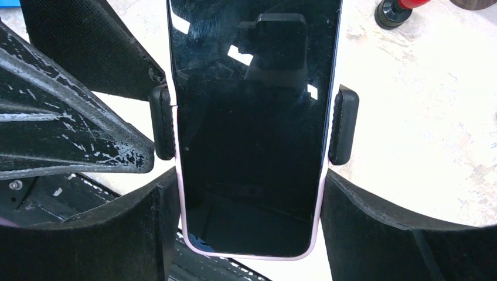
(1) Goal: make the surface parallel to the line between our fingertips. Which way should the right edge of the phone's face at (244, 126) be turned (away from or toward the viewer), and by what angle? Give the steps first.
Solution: Normal (right, down, forward): [-0.06, 0.34, -0.94]
Line between the fingertips: [1.00, 0.00, -0.02]
Result: Turn it 3° away from the viewer
